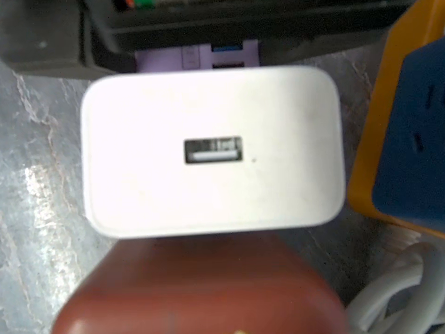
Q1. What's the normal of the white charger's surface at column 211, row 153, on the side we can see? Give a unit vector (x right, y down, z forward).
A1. (0.08, -0.05, -1.00)

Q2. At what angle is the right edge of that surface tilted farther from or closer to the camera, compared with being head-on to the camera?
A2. 3° farther from the camera

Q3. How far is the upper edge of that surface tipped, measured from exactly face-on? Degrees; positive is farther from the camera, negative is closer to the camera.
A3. 5

